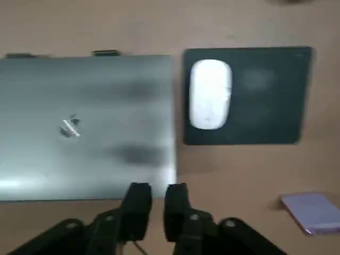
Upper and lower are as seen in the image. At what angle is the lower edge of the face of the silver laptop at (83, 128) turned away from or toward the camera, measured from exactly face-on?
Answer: toward the camera by 4°
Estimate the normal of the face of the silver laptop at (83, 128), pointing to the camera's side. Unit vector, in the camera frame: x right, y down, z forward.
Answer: [0.00, -0.07, -1.00]
